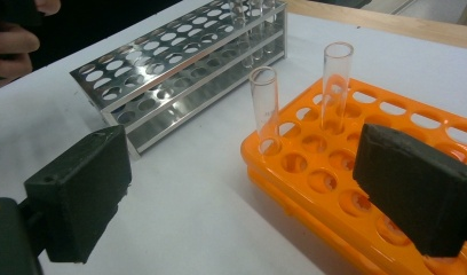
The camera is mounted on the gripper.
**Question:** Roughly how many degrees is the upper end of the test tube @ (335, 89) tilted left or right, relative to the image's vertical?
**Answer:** 6 deg right.

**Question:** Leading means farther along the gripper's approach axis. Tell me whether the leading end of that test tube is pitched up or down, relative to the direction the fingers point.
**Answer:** Down.

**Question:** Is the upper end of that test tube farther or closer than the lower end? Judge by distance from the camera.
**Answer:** Closer.

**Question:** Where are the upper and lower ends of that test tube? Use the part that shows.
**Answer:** (340, 42) and (330, 133)

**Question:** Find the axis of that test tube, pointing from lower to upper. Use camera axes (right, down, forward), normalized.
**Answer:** x=-0.24, y=-0.57, z=-0.78

